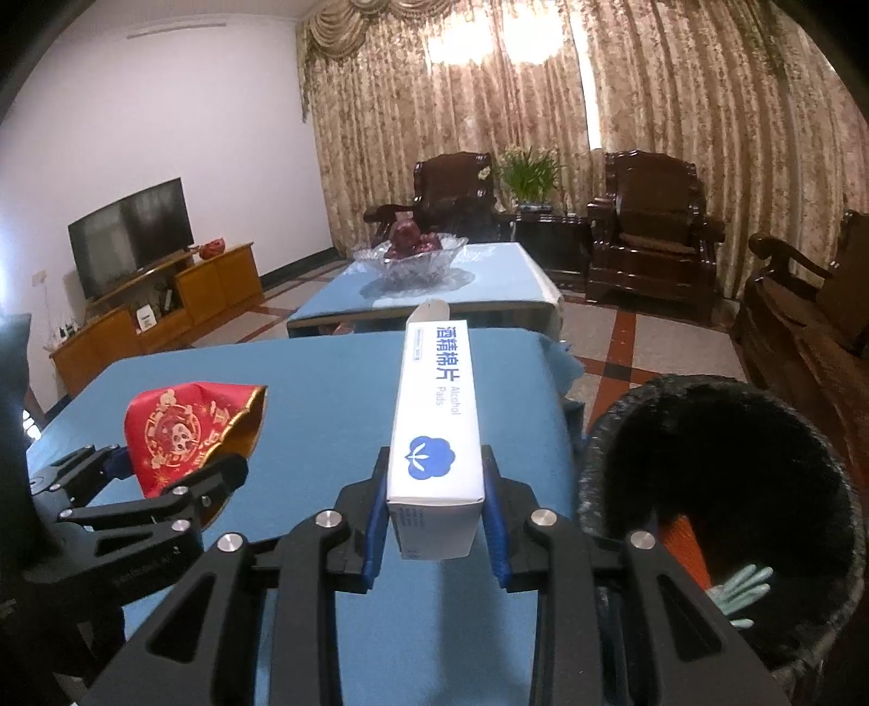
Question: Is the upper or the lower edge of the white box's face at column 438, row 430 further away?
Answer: upper

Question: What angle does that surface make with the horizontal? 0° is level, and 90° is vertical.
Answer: 9 degrees

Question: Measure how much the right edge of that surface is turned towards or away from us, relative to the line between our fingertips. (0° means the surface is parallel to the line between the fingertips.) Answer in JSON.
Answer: {"direction": "towards", "degrees": 3}

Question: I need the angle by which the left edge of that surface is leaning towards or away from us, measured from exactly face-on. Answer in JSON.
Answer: {"direction": "away", "degrees": 4}

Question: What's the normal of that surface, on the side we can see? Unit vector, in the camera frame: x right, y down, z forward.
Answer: (-0.06, -0.80, -0.60)

